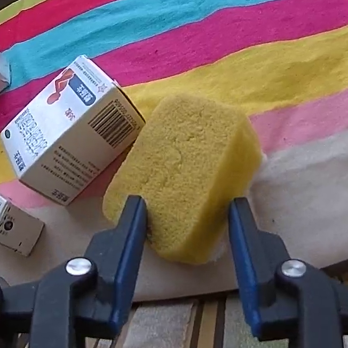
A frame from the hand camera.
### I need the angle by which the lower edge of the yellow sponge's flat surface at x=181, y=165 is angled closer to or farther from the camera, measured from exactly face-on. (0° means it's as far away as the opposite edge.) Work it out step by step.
Normal (right, down, forward): (-0.40, -0.38, -0.84)
Result: 25 deg closer

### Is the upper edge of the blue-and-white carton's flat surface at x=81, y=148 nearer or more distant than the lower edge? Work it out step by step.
Normal (right, down, forward): (0.60, 0.60, -0.53)
Result: Nearer

